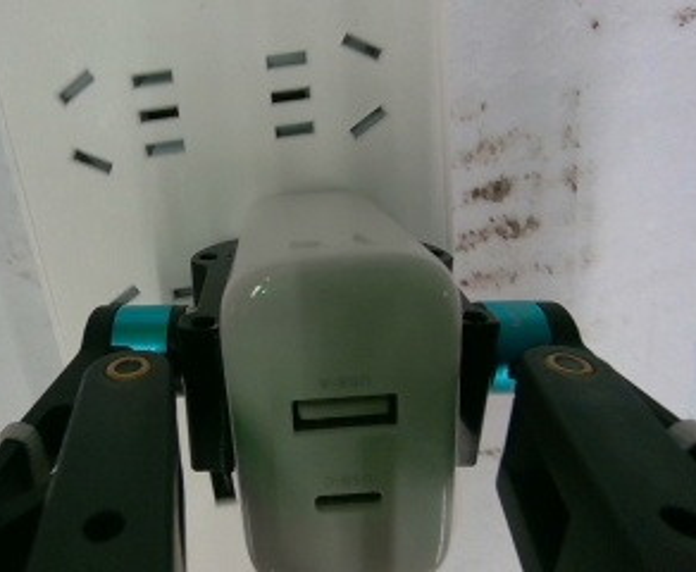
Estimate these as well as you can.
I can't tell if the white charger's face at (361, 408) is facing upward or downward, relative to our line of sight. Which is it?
down
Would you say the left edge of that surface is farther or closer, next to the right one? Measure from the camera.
closer
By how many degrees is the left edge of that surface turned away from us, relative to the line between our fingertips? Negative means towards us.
-1
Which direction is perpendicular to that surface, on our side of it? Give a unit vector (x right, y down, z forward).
[0.17, 0.30, -0.94]
